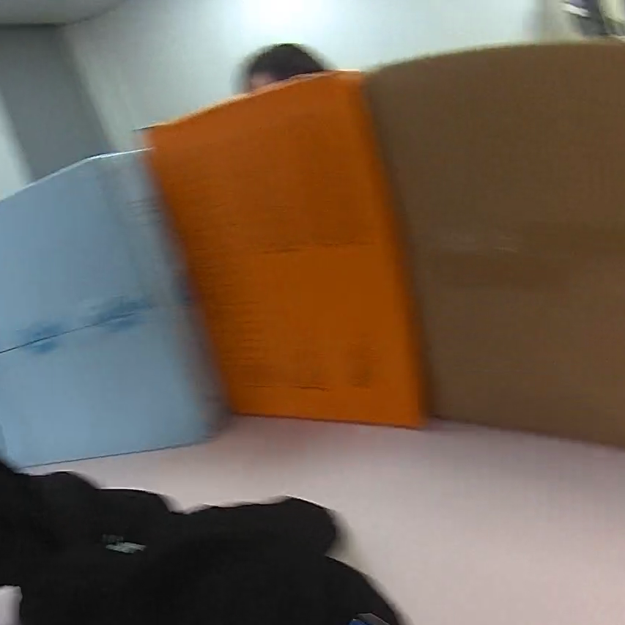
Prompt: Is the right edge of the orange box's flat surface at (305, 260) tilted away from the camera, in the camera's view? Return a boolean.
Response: False

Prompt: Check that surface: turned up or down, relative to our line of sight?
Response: Down.

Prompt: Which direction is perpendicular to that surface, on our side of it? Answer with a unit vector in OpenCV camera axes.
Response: x=-0.41, y=0.29, z=-0.86

